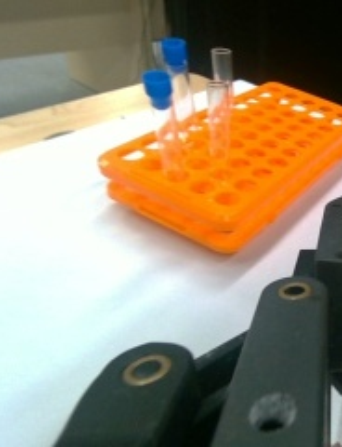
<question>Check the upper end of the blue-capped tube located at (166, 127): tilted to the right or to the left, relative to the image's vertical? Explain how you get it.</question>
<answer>Ends: upper (156, 71); lower (176, 180)
Result: To the left.</answer>
